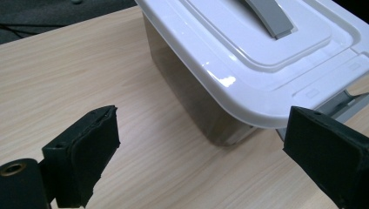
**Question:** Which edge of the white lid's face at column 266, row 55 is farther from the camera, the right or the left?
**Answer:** right

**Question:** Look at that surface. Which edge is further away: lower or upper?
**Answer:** upper

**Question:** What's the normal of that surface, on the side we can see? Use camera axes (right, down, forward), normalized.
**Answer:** (0.09, -0.48, -0.87)

